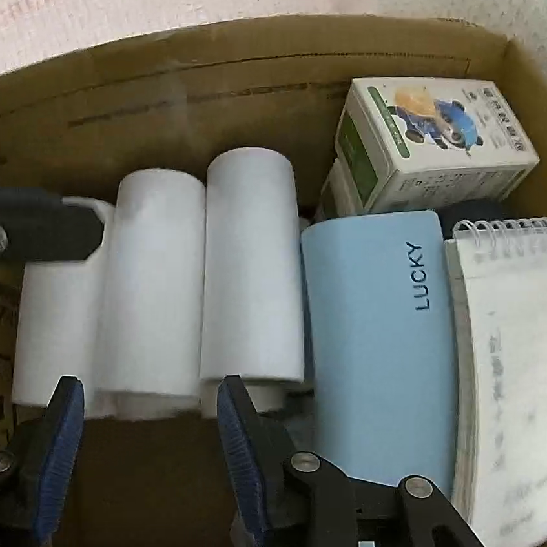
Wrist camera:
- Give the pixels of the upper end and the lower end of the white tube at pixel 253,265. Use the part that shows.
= 253,147 and 247,382
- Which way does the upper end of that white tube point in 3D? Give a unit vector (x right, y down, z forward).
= [0.01, -0.93, 0.37]
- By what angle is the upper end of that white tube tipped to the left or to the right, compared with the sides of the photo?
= to the right by 2°
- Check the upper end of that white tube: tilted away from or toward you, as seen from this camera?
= away from me
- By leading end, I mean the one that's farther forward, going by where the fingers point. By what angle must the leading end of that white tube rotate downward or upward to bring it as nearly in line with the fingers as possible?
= turn it downward by 56°
